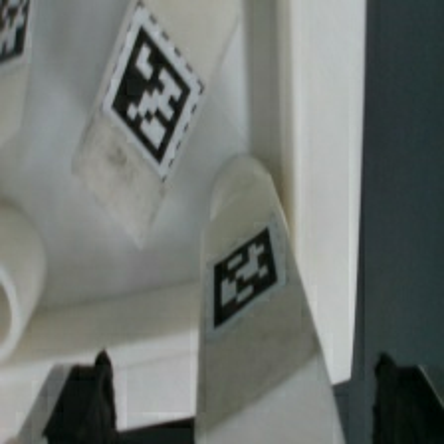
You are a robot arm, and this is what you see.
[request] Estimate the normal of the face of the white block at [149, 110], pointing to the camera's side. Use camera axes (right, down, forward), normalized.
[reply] (0.06, 0.38, -0.92)
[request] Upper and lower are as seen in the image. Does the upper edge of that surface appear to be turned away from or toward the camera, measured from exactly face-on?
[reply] Toward the camera
